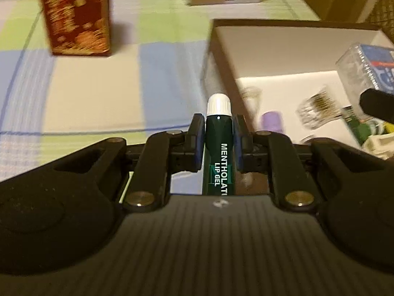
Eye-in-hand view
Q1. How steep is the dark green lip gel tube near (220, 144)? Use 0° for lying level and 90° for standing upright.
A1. 6°

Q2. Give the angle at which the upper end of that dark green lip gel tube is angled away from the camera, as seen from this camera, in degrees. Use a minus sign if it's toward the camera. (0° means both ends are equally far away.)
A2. 37

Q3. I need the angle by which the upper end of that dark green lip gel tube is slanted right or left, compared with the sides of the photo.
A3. Left by 1°

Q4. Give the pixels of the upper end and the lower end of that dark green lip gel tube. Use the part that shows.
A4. (220, 93) and (221, 195)

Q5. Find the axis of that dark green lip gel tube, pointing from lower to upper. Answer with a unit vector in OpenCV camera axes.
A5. x=0.05, y=-0.82, z=0.56

